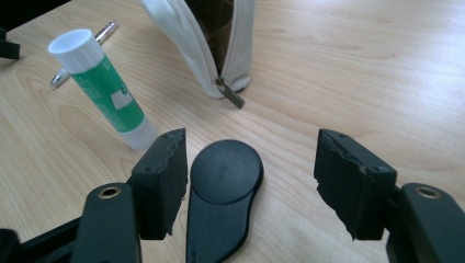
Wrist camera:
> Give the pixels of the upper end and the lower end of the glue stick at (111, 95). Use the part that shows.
(64, 33) and (149, 146)
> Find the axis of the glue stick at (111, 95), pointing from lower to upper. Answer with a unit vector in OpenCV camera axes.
x=-0.18, y=-0.63, z=-0.76
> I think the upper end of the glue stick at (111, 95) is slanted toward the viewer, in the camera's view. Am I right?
Yes
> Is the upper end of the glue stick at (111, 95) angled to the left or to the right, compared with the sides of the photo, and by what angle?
37° to the left
